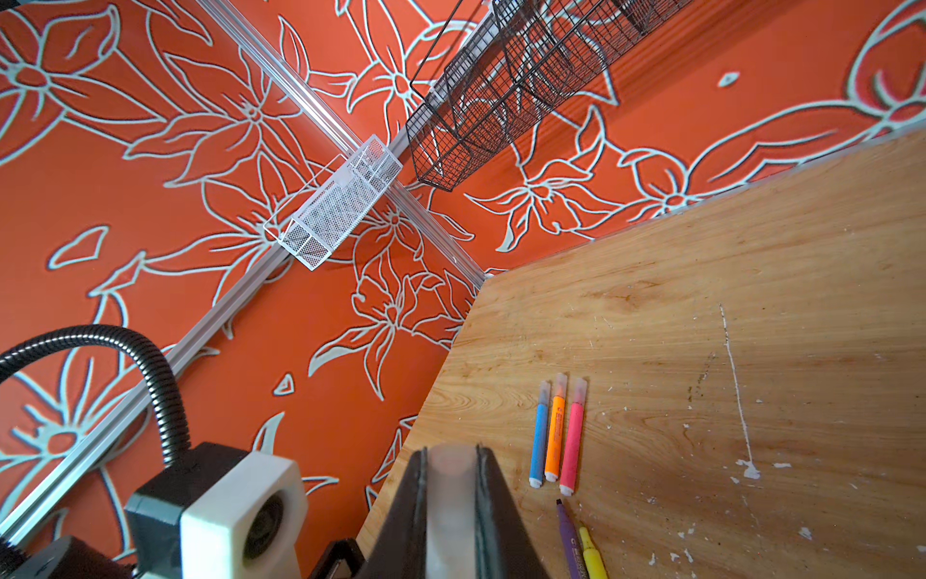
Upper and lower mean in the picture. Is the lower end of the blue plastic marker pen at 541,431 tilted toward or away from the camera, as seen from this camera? toward
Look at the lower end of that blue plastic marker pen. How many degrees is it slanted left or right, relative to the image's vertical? left by 6°
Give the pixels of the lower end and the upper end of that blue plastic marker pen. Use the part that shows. 535,488 and 546,380
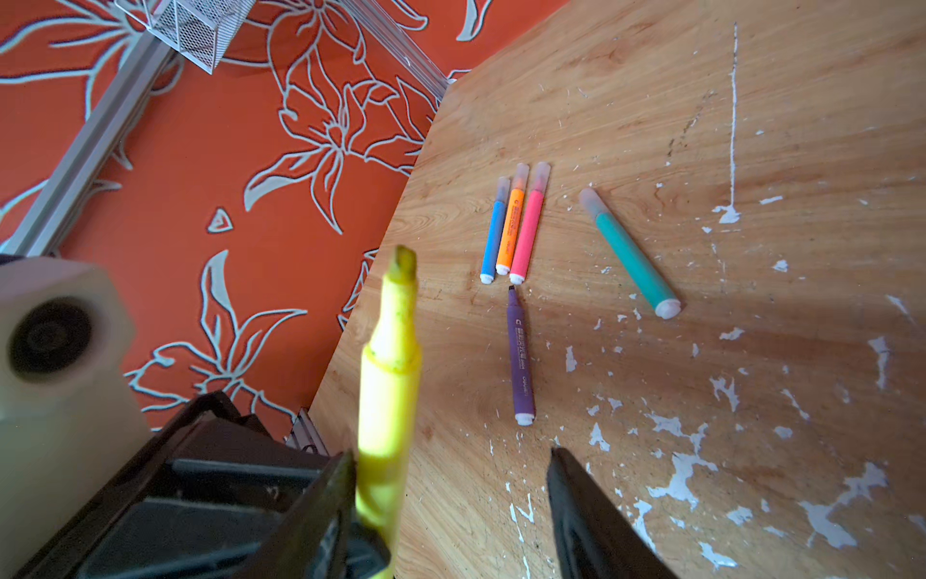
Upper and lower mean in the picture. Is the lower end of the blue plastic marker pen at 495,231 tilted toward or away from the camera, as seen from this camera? toward
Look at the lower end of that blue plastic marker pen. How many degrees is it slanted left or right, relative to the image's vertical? left by 11°
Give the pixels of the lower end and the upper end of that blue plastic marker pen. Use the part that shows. 485,283 and 506,177
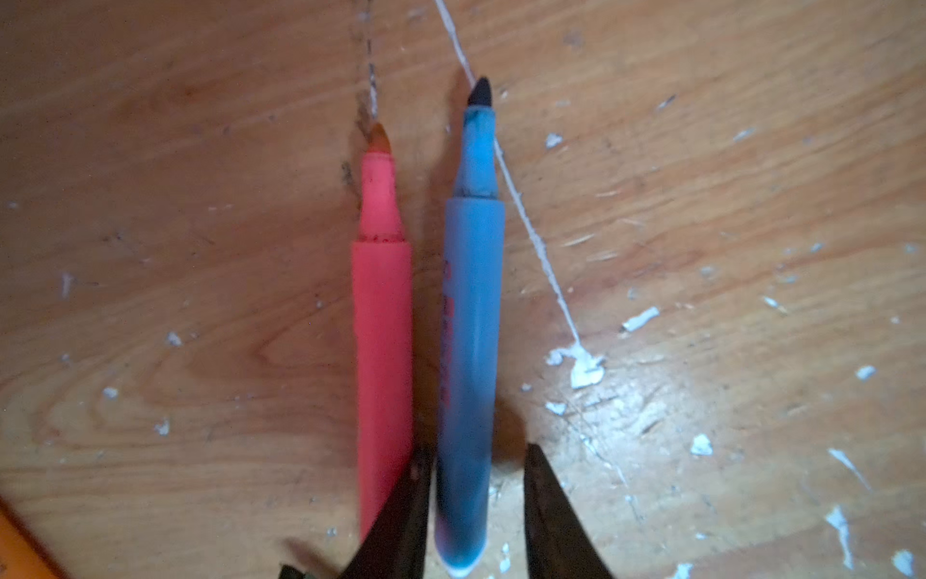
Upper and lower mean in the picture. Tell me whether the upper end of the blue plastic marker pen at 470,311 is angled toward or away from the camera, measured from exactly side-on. toward
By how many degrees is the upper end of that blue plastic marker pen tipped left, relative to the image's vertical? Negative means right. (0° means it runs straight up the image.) -2
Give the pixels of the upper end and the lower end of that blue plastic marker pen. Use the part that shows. 480,77 and 459,577
